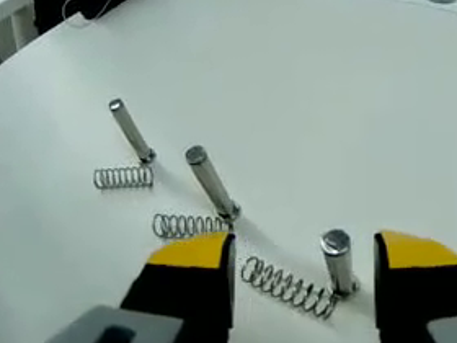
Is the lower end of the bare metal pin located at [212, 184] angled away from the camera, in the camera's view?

Yes.

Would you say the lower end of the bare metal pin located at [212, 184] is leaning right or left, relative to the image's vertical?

Right.

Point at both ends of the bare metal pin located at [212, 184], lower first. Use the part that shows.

[234, 221] and [190, 147]

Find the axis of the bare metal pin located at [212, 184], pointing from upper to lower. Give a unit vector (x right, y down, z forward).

(0.31, 0.62, 0.72)

